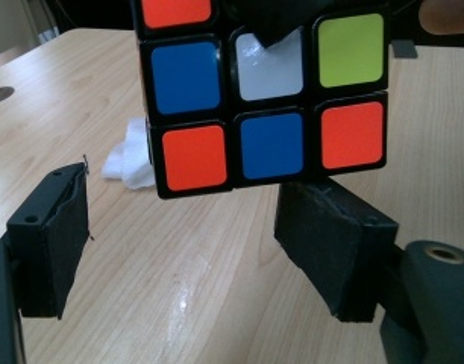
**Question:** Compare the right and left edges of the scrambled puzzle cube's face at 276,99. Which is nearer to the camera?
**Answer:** The left edge.

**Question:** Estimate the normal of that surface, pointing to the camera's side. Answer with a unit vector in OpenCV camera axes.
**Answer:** [0.24, 0.29, -0.93]

